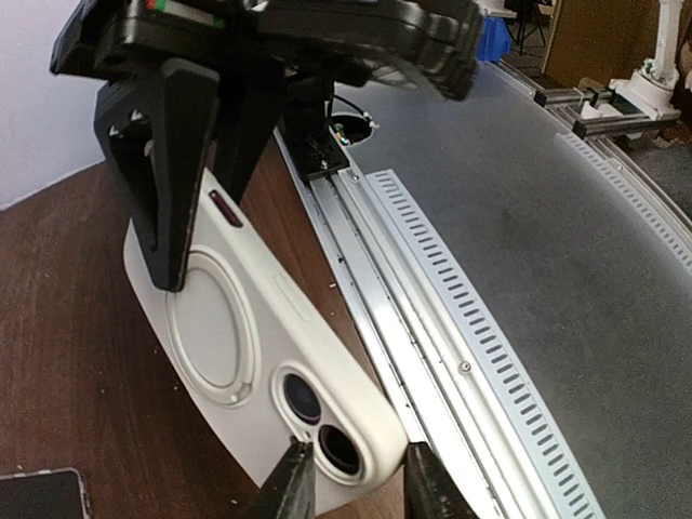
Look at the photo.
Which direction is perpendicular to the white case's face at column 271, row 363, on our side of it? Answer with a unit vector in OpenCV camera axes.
[-0.58, 0.07, -0.81]

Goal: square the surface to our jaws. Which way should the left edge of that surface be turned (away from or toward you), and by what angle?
Turn it toward me by 33°.

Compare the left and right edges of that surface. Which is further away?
The left edge.

